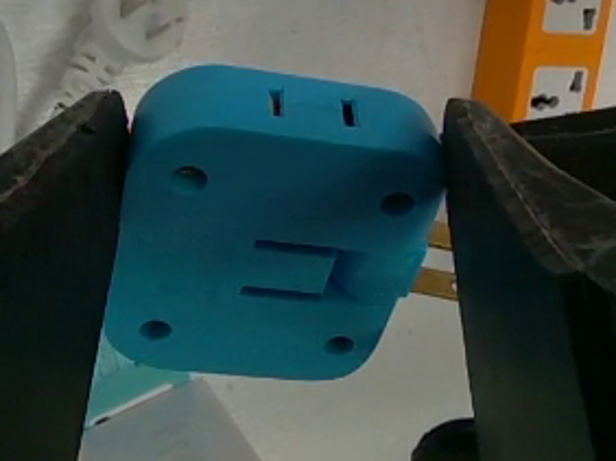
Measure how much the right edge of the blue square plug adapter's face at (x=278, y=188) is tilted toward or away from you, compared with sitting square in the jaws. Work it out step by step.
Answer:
Normal (right, down, forward): (0.05, 0.74, -0.67)
Line between the fingertips: (1.00, 0.00, -0.02)
Result: Away from me by 4°
